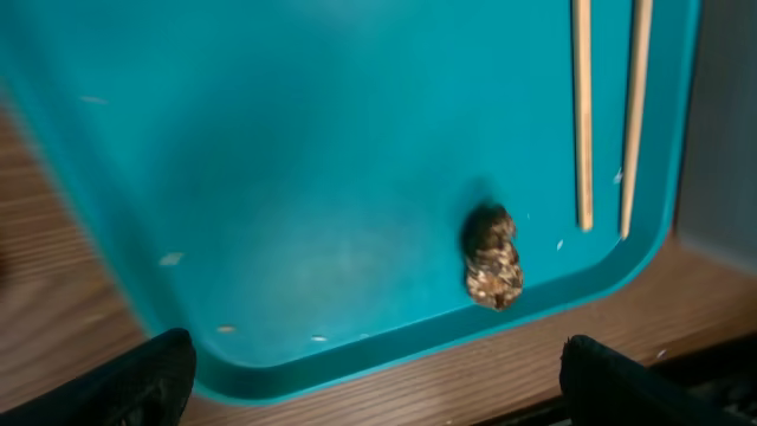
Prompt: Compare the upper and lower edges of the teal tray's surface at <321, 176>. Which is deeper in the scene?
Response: the lower edge

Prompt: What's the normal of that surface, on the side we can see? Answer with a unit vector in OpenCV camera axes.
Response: x=0.20, y=0.38, z=-0.91

